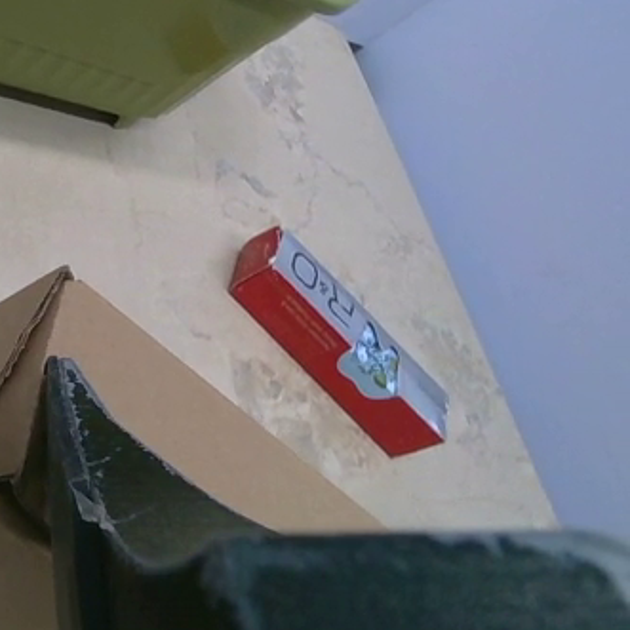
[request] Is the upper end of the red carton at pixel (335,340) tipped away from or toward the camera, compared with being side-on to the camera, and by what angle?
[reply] 30° toward
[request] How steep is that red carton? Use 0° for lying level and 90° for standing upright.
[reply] 0°
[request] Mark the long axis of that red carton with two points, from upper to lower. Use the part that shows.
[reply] (245,245) and (436,445)
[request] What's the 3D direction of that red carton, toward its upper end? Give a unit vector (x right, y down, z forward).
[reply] [-0.60, -0.67, -0.45]
